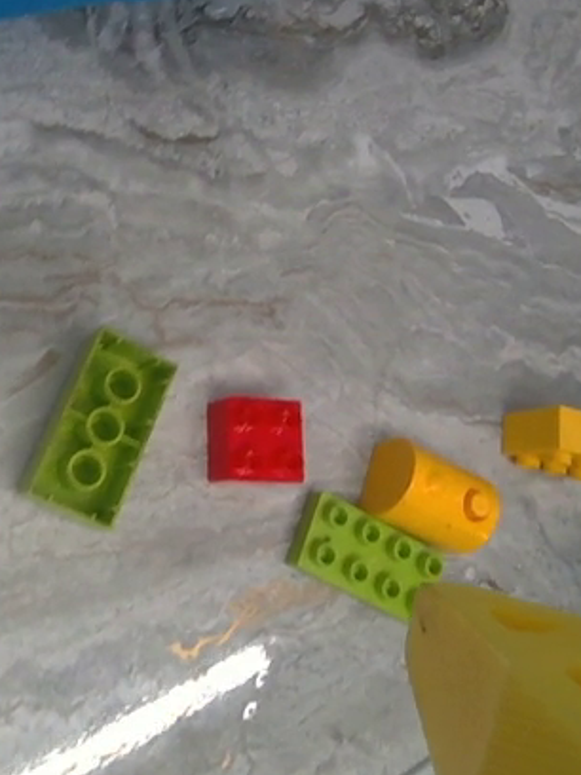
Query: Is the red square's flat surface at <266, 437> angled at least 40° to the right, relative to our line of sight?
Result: no
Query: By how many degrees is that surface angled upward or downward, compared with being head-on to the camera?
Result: up by 5°
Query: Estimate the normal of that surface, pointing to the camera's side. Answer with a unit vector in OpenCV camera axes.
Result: x=0.41, y=-0.15, z=-0.90
